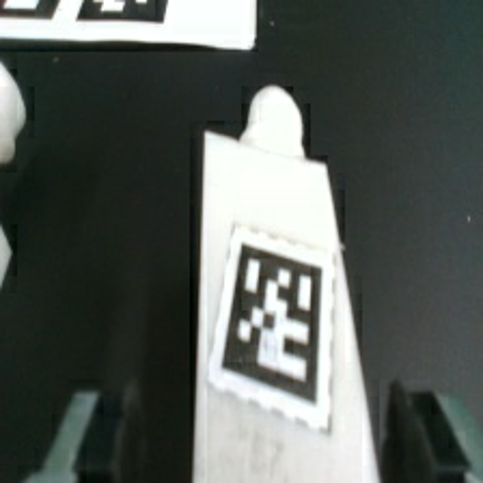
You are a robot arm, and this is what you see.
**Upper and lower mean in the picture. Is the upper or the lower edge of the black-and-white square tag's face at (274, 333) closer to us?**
The lower edge.

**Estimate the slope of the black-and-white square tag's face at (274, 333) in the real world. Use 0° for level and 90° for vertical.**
1 degree.

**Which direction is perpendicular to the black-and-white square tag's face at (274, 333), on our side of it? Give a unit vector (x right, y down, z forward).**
[0.00, -0.65, -0.76]

